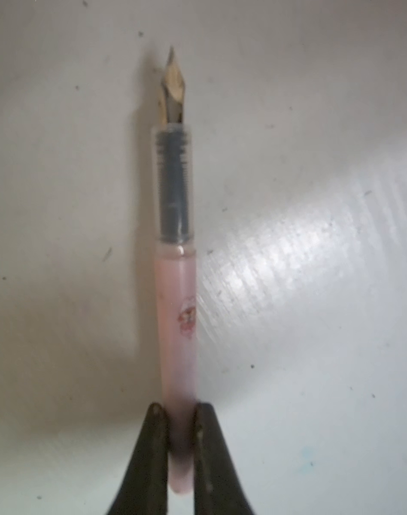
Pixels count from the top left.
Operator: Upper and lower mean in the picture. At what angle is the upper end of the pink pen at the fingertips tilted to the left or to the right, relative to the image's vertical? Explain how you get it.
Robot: Ends: upper 169,48; lower 182,493
Result: left by 2 degrees
